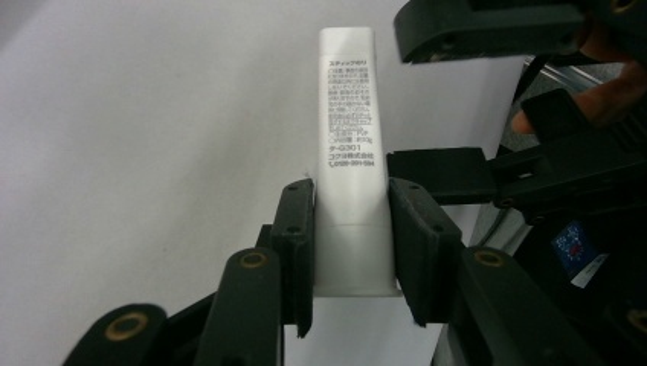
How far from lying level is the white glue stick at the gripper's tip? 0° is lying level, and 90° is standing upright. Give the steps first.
Ends: lower (x=359, y=296); upper (x=343, y=28)
Axis, upper to lower (right, down, forward): x=0.03, y=0.95, z=-0.31
Up: x=0.21, y=-0.25, z=-0.95
Result: 4 deg
